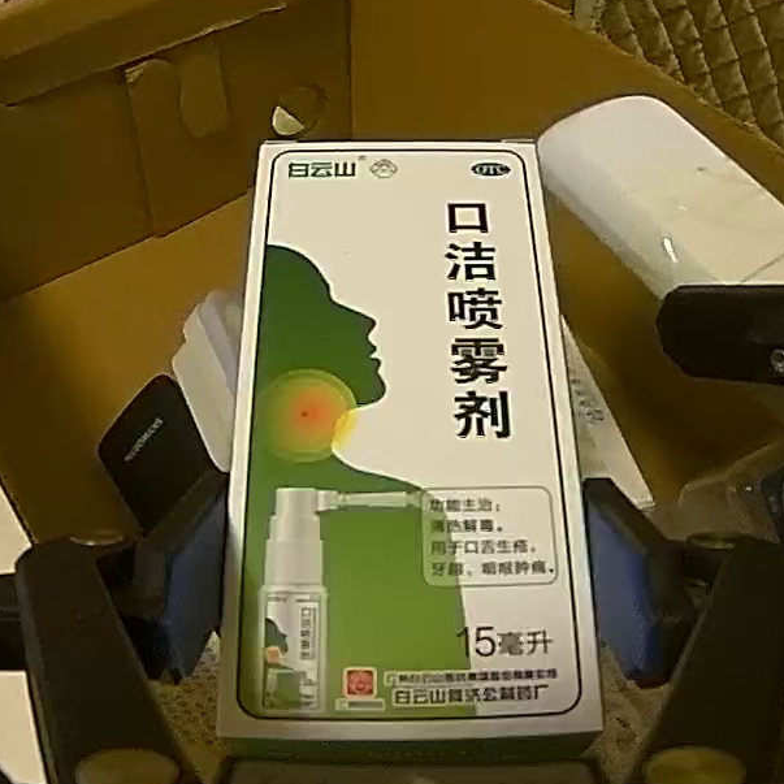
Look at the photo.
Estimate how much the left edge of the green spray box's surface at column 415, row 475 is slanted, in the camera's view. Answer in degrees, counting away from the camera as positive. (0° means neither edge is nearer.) -2
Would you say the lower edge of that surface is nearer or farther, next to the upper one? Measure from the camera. Nearer
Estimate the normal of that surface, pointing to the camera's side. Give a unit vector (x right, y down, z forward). x=0.02, y=-0.49, z=-0.87
